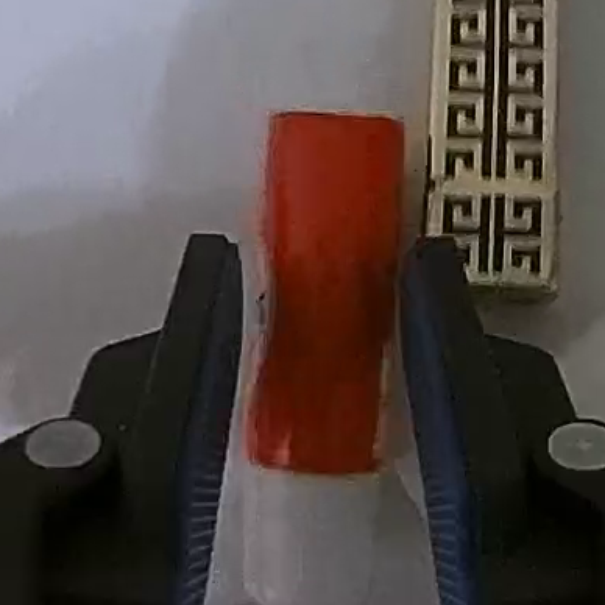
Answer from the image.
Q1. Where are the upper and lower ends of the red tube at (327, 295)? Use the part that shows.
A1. (340, 110) and (314, 479)

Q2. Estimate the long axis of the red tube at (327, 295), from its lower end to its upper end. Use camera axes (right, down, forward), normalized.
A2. [0.07, -1.00, 0.00]

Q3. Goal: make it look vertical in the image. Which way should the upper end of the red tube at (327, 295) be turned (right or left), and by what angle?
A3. turn it 4 degrees left

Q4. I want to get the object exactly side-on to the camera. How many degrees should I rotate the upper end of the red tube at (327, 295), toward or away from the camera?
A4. turn it 1 degree toward the camera

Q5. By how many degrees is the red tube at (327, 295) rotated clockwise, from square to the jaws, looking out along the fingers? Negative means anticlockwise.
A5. 5

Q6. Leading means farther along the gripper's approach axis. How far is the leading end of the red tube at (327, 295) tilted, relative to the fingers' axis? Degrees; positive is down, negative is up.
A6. -58

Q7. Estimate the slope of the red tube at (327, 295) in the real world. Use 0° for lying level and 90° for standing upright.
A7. 4 degrees

